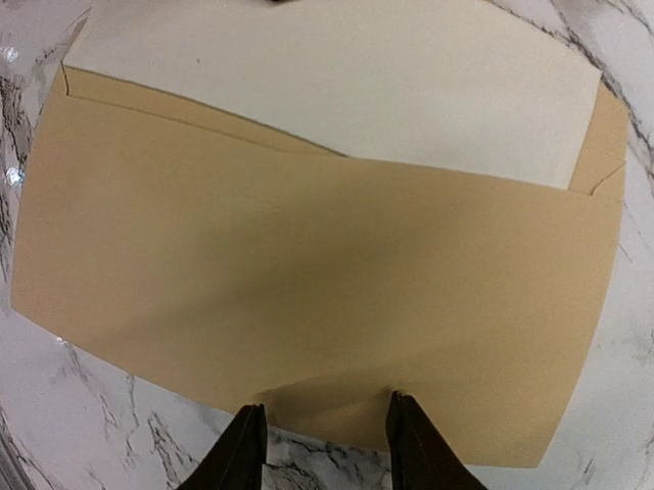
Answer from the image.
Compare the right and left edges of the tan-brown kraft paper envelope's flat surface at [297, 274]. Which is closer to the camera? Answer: Right
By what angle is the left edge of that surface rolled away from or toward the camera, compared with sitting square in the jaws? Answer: Away by 6 deg
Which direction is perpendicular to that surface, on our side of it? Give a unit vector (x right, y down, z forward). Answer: (-0.08, 0.02, -1.00)
